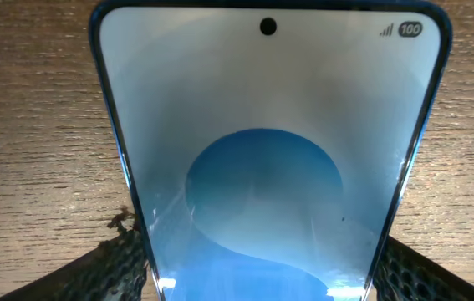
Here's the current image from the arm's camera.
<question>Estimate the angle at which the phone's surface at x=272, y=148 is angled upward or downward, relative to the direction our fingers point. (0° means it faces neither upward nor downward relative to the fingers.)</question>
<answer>2° downward.</answer>
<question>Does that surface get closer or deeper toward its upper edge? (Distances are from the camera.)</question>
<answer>Closer.</answer>
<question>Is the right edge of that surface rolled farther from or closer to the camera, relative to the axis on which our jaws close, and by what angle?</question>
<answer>0°.</answer>
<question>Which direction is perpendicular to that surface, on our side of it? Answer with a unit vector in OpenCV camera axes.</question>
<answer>(-0.10, 0.47, -0.88)</answer>
